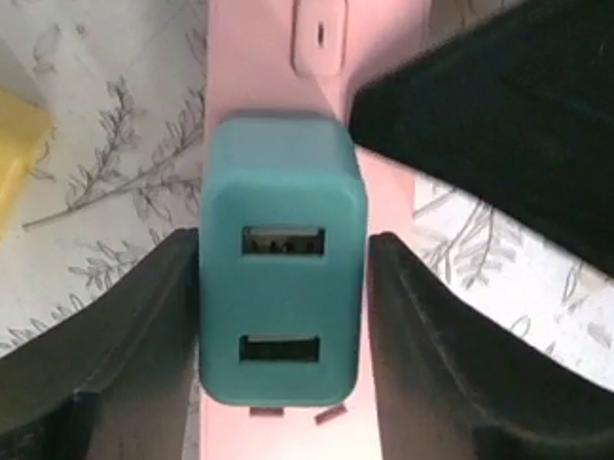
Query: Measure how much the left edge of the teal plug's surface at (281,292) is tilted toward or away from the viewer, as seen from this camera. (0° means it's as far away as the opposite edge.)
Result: 1° toward
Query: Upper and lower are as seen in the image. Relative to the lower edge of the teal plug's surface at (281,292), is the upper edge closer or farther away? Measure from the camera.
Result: closer
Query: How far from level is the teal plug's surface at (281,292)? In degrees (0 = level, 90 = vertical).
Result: 7°
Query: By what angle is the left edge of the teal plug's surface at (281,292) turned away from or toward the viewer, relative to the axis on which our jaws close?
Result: 2° toward
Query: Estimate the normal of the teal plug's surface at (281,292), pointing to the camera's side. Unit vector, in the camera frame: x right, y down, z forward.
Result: [0.05, 0.23, -0.97]
